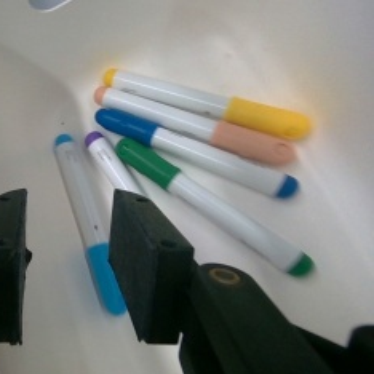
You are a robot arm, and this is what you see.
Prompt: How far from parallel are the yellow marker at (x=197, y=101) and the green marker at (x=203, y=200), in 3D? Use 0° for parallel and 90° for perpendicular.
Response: 15 degrees.

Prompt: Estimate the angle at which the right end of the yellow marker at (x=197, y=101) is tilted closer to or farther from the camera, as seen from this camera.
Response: Closer by 8 degrees.

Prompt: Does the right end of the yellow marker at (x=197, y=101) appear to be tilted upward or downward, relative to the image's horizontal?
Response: Down.

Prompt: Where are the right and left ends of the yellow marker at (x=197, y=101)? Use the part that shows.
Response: (x=309, y=130) and (x=103, y=76)

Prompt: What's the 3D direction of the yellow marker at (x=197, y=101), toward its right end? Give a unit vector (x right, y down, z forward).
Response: (0.93, 0.37, -0.07)

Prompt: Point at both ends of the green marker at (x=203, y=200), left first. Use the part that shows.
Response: (x=119, y=142) and (x=307, y=272)

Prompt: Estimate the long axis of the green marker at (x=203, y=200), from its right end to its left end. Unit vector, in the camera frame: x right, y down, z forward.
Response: (-0.80, -0.60, 0.02)

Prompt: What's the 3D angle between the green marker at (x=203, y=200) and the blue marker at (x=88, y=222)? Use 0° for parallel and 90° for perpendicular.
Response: 35 degrees.

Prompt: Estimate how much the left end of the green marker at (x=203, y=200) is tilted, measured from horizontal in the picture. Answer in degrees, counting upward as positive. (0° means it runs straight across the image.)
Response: 35

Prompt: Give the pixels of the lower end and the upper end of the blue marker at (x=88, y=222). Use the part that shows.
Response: (x=116, y=315) and (x=62, y=134)

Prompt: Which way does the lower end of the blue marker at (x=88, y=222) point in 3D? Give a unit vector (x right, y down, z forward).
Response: (0.36, 0.89, -0.29)

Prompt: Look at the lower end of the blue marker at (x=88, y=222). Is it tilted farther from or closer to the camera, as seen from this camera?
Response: Closer.

